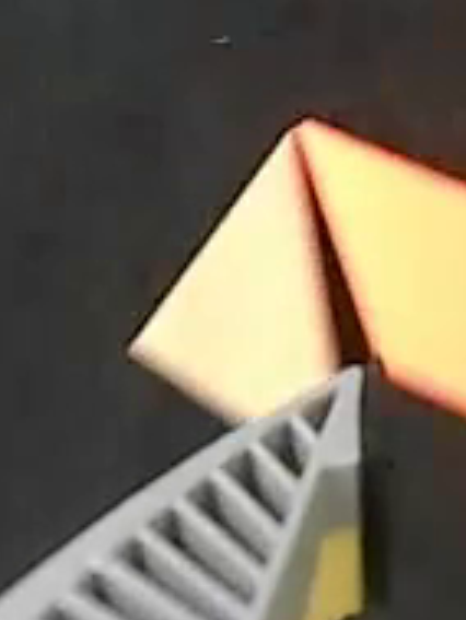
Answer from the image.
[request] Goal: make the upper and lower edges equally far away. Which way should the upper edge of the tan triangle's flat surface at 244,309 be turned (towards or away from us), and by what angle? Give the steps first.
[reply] Normal (right, down, forward): (-0.28, -0.12, -0.95)
Result: Turn it towards us by 7 degrees
